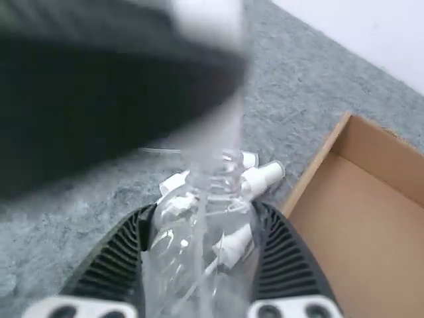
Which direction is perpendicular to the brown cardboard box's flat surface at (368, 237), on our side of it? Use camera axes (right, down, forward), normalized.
(0.12, -0.53, -0.84)

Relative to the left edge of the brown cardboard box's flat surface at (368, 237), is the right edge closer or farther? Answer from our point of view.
Farther.

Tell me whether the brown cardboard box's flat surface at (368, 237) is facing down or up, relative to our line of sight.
Up.

